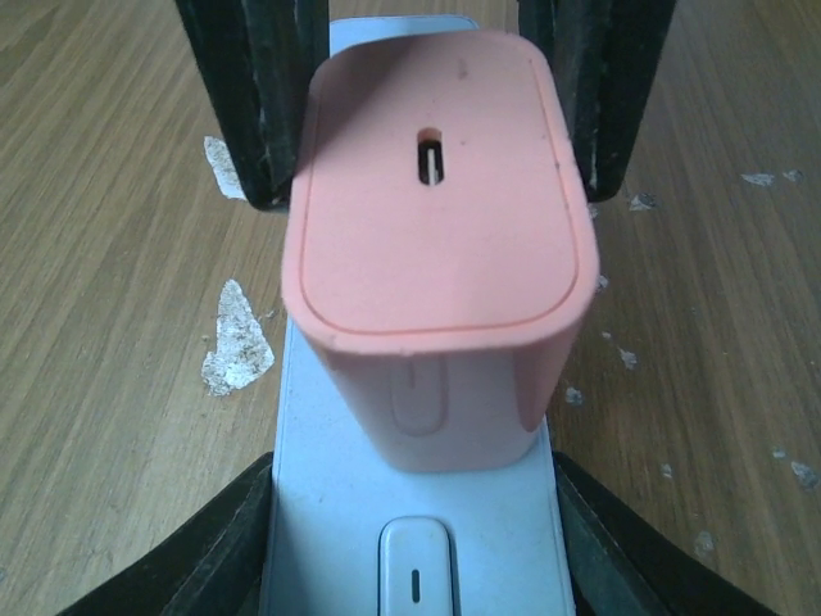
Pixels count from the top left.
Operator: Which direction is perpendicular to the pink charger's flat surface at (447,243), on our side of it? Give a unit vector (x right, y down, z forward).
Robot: x=-0.09, y=-0.50, z=-0.86
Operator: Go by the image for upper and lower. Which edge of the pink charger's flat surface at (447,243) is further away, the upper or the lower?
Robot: Upper
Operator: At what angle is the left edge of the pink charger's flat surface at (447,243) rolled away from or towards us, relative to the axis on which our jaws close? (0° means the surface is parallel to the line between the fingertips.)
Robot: Away by 5 degrees
